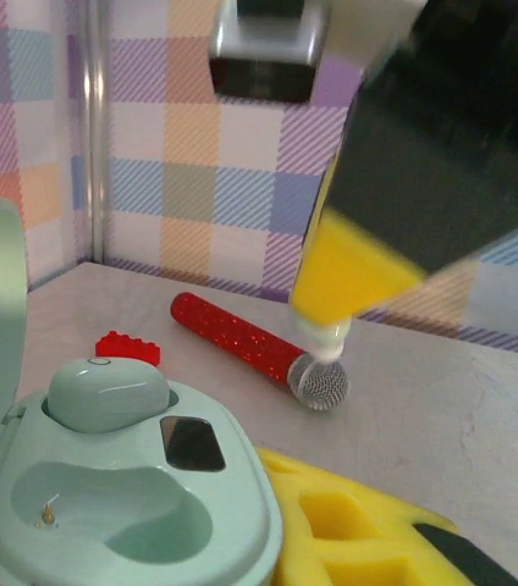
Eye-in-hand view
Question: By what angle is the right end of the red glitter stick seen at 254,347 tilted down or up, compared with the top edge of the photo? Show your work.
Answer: Ends: right 343,400; left 173,299
Result: 31° down

